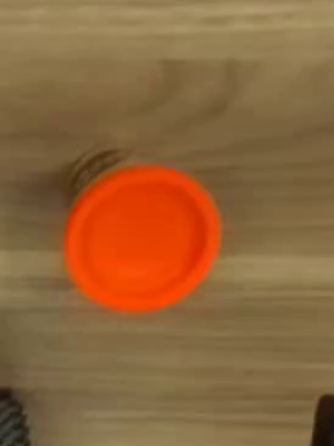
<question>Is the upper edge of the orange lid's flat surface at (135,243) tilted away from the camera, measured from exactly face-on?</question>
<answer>no</answer>
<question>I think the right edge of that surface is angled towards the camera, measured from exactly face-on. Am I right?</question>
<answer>no</answer>
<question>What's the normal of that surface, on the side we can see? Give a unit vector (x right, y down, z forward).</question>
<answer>[0.28, 0.36, -0.89]</answer>
